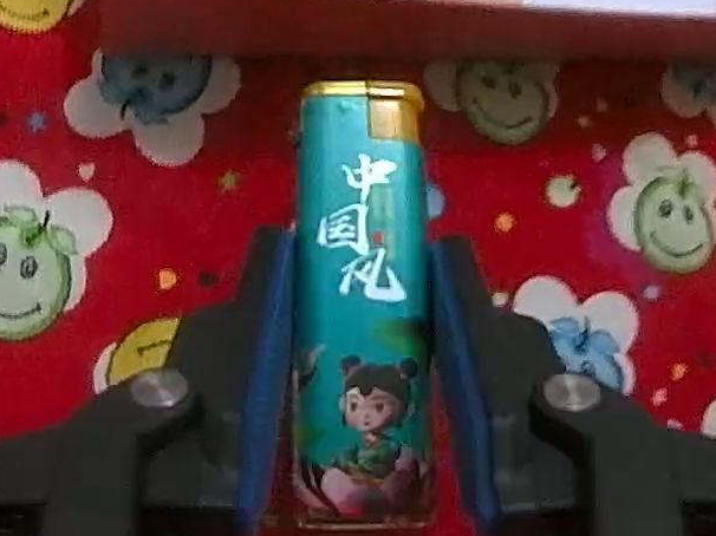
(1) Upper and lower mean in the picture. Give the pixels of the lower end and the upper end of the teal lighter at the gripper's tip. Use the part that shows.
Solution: (355, 527) and (374, 81)
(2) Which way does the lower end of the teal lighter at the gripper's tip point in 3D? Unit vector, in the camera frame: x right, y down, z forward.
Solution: (-0.04, 0.96, -0.26)
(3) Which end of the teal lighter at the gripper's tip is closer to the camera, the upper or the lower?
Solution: lower
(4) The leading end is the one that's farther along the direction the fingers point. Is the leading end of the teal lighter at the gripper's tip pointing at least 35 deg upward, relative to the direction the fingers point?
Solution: yes
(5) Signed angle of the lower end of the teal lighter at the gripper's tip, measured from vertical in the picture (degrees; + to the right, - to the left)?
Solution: -2
